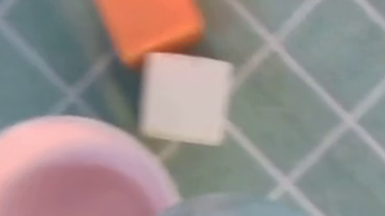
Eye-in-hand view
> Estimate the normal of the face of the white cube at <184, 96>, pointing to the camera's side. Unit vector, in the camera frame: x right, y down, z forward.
[0.21, -0.01, -0.98]
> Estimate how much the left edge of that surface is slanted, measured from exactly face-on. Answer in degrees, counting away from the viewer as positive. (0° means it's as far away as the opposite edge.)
-11
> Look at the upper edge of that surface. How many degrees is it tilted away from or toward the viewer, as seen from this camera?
away by 1°
